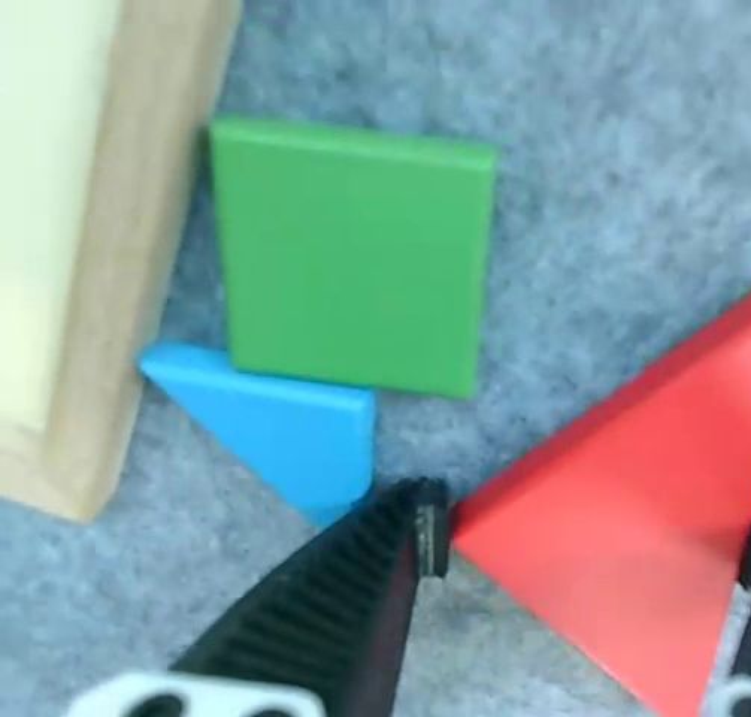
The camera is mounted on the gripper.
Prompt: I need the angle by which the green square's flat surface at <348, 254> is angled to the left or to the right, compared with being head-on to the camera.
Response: To the left by 15°.

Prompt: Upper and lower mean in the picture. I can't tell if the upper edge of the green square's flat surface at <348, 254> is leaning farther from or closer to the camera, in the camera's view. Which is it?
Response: Closer to the camera.

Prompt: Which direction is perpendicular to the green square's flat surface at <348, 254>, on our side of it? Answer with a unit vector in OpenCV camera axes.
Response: [-0.21, 0.46, -0.86]

